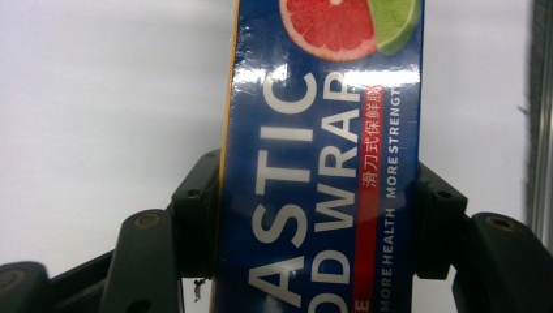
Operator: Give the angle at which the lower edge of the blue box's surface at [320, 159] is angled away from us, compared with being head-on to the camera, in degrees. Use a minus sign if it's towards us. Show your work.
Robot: Normal (right, down, forward): (-0.06, -0.07, -1.00)
Result: -3
